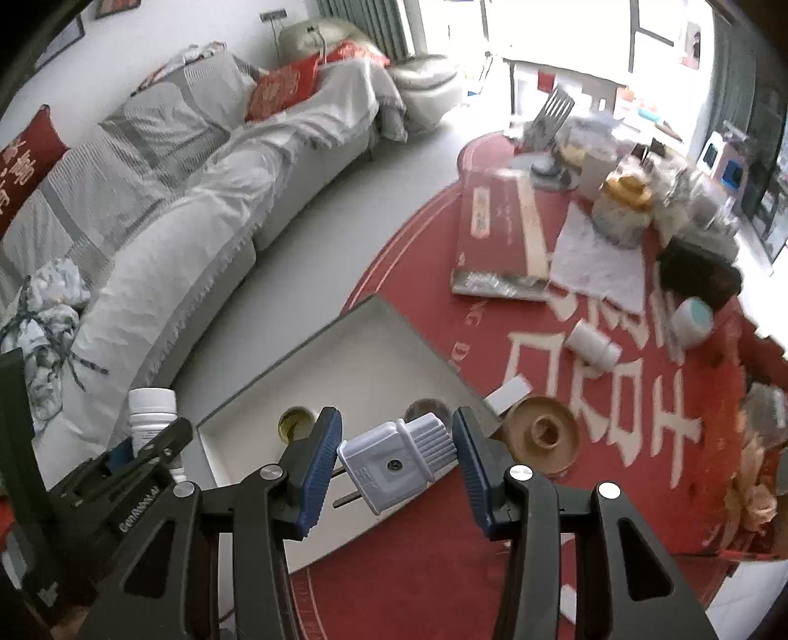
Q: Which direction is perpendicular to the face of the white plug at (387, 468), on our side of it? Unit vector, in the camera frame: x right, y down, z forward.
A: x=0.19, y=-0.31, z=-0.93
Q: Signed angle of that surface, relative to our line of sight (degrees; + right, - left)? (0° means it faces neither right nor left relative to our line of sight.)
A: 10
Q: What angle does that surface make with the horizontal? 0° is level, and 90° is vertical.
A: 26 degrees
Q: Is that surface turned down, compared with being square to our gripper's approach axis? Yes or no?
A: no
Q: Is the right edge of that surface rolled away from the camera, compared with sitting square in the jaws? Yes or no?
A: yes
